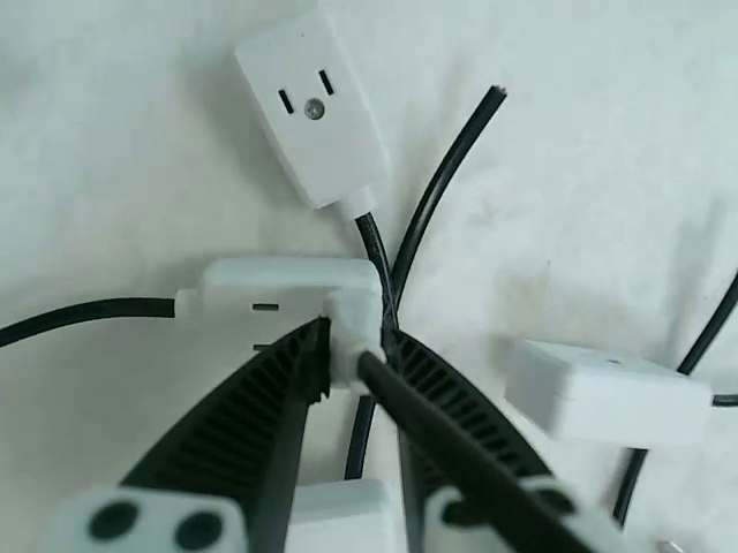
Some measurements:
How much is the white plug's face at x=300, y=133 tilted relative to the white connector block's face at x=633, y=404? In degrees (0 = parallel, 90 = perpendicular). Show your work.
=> Normal (right, down, forward): x=0.10, y=0.07, z=-0.99
Other normal: x=0.14, y=0.06, z=-0.99
Result: 2 deg
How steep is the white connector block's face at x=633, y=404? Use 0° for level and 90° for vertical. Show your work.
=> Normal (right, down, forward): x=0.14, y=0.06, z=-0.99
Up: x=0.10, y=0.03, z=-1.00
Result: 3 deg
